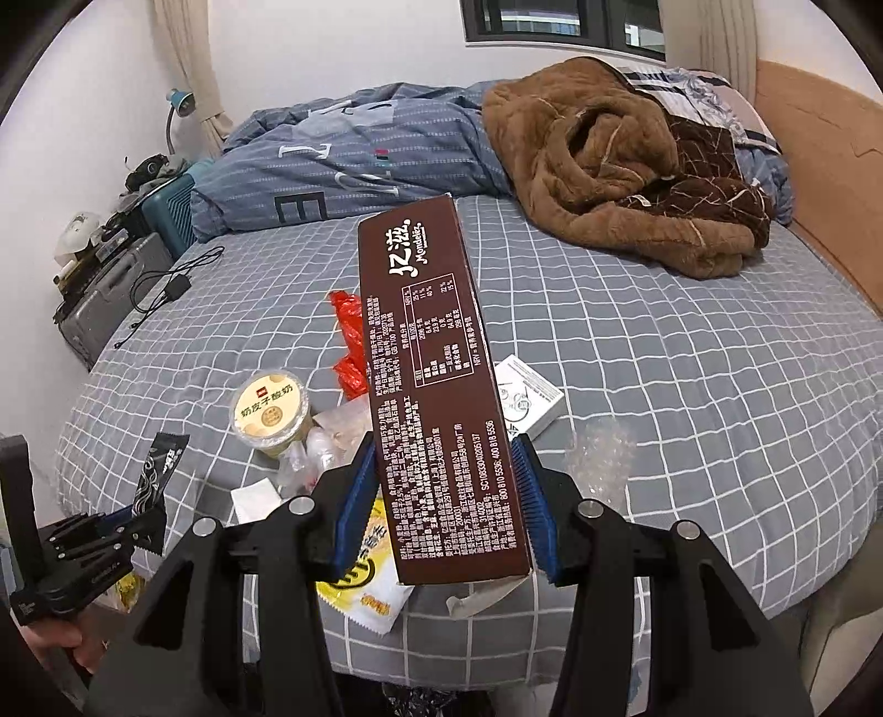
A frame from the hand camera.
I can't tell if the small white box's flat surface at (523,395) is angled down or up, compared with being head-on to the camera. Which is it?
Up.
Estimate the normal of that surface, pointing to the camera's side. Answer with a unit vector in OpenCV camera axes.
[-0.14, -0.64, -0.76]
